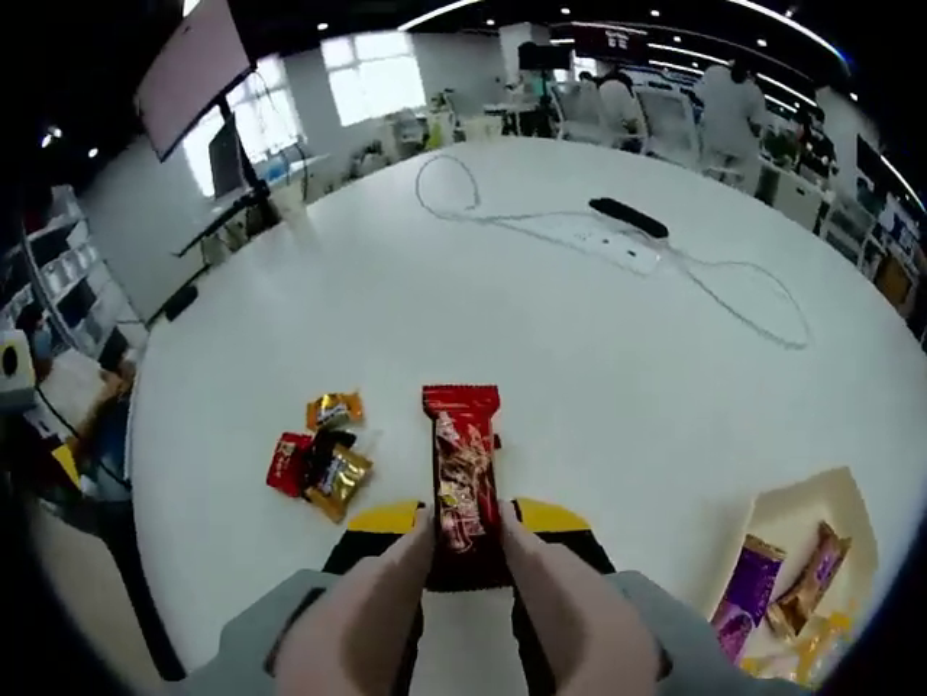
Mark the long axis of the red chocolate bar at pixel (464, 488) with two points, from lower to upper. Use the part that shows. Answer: (471, 590) and (458, 384)
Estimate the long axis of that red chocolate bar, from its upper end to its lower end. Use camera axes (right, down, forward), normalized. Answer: x=0.05, y=0.74, z=-0.67
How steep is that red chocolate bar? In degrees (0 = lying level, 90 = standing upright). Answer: 1°
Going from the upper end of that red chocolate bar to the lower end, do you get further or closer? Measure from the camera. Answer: closer
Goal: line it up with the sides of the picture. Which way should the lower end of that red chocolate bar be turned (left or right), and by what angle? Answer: turn it 4° left
